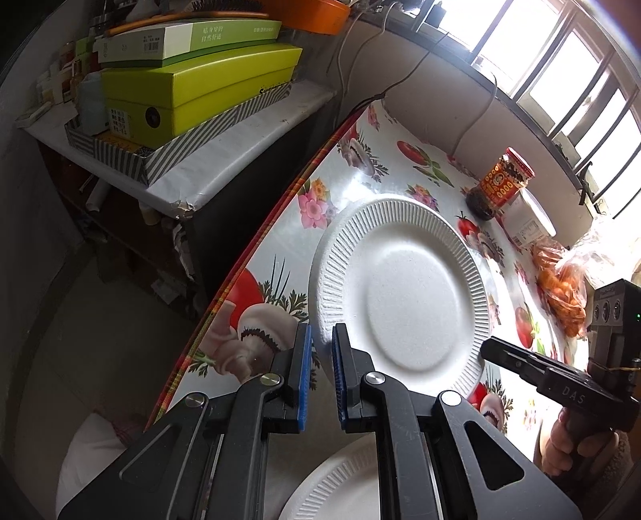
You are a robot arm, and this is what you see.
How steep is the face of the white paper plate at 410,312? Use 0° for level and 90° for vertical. 12 degrees
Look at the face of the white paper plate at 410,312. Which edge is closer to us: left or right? left
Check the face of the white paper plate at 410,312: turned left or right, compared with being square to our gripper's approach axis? right
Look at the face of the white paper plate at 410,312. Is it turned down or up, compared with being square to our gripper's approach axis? up
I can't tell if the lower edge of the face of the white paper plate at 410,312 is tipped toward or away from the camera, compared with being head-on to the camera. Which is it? toward
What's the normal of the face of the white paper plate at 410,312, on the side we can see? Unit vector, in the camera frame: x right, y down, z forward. (0.35, -0.33, -0.88)
